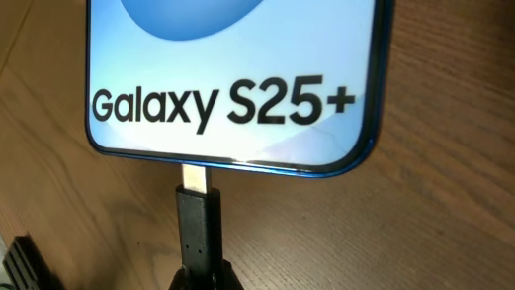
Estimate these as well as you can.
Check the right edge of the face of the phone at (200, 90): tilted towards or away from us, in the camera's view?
towards us
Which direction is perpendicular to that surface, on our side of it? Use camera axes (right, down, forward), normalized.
x=-0.31, y=-0.03, z=-0.95
